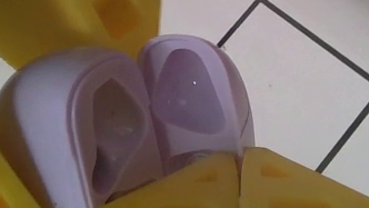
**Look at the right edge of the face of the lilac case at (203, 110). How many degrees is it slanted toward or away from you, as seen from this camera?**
Toward me by 31 degrees

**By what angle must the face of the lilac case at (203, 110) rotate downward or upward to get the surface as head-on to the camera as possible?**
Turn it upward by 23 degrees

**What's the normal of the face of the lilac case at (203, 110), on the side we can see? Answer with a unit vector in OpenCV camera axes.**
x=-0.52, y=0.32, z=-0.79

